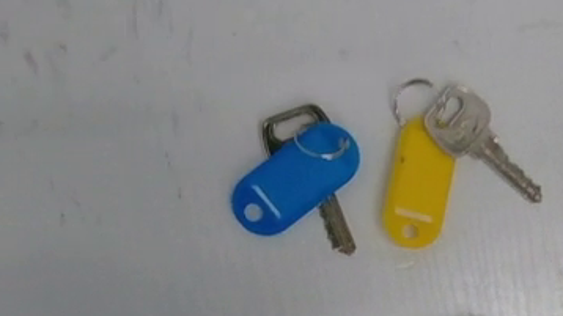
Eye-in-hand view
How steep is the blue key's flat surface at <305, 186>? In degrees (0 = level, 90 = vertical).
6°.
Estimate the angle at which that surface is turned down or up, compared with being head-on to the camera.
2° up.
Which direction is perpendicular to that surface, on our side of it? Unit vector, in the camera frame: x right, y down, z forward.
x=-0.04, y=-0.07, z=-1.00
